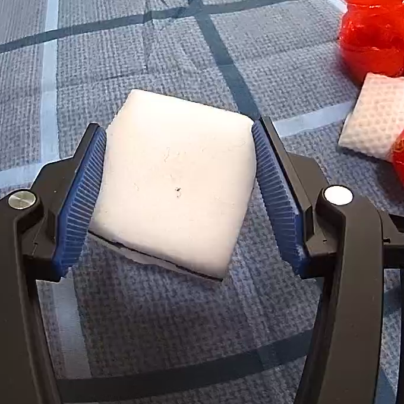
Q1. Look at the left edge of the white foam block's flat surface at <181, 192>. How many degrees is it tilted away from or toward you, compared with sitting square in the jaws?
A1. 2° away

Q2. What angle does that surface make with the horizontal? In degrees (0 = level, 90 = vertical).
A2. 9°

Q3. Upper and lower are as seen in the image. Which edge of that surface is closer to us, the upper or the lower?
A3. lower

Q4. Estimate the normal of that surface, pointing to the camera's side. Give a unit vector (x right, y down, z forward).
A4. (0.05, -0.26, -0.96)

